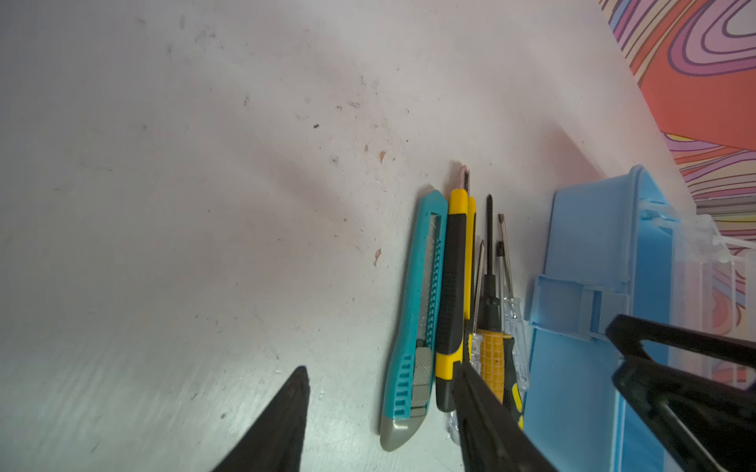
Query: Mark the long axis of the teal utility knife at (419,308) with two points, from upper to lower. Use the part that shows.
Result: (434,190) and (399,455)
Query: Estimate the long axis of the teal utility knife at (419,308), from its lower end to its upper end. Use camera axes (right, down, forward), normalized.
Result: [0.17, -0.97, 0.17]
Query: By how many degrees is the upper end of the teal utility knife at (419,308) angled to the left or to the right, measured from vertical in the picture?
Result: 8° right
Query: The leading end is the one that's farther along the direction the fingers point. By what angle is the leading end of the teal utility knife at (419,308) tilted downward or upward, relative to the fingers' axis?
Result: 52° up
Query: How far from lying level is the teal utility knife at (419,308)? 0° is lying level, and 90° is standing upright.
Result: 2°
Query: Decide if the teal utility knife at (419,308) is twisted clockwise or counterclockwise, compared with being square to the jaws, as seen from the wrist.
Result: CW
